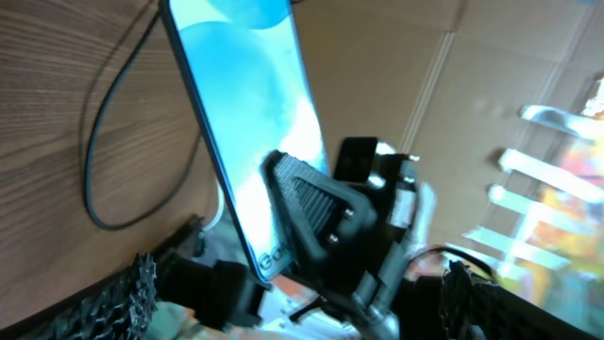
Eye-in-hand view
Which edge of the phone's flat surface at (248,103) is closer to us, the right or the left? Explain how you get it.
Normal (right, down, forward): [0.70, 0.09, -0.71]
Result: the left edge
